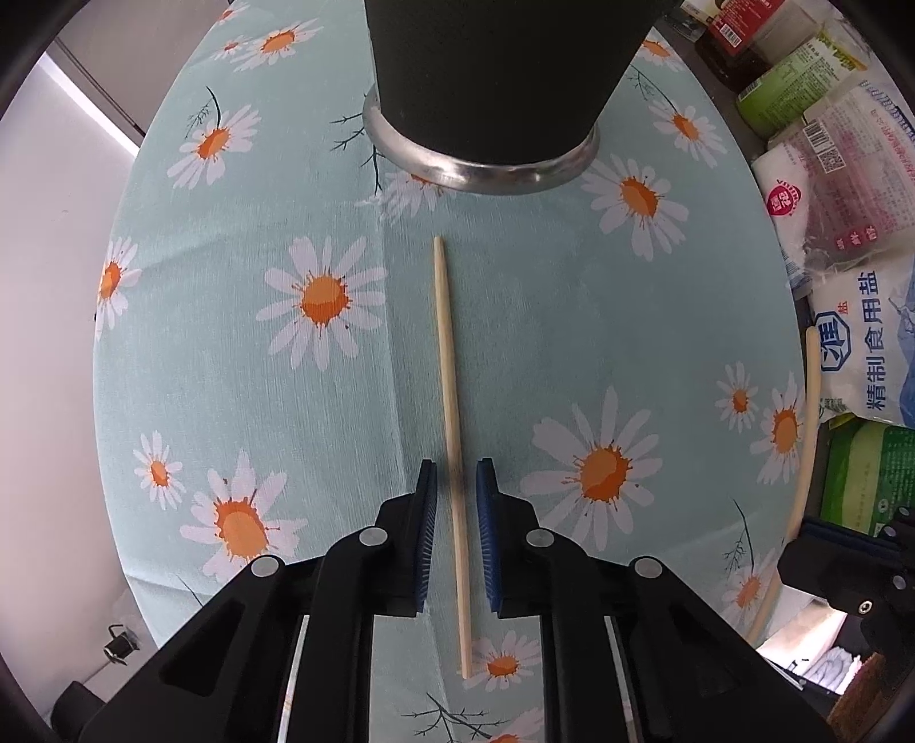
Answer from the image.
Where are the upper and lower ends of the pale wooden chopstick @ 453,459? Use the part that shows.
439,236 and 470,678
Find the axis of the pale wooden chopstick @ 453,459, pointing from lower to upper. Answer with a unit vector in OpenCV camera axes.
x=-0.07, y=-0.99, z=0.08
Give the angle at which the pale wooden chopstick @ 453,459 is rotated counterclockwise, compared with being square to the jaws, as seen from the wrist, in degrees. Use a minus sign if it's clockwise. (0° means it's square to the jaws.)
4
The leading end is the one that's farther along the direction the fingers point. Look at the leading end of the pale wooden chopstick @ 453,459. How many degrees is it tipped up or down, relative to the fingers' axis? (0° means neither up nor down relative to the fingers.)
72 deg up.
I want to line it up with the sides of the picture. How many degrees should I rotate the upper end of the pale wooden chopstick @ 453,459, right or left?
Turn it 4 deg right.
